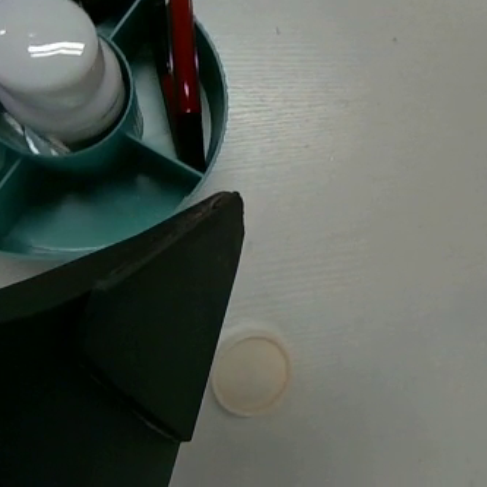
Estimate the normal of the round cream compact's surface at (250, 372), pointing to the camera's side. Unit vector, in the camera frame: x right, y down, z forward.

[0.13, -0.03, -0.99]

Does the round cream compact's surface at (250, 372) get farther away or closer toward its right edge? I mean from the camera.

Farther away.

